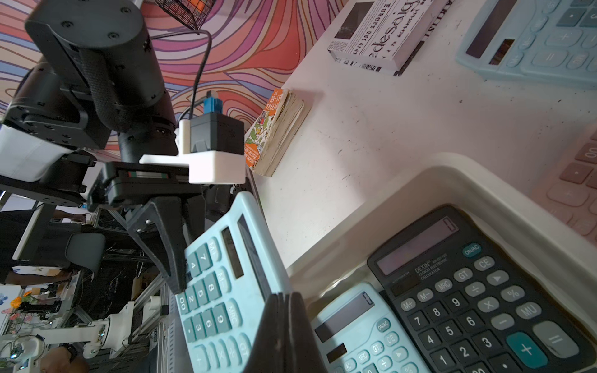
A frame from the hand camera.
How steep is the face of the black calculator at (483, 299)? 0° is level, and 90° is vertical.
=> 3 deg
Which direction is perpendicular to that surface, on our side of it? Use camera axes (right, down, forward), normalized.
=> [-0.61, -0.27, -0.75]
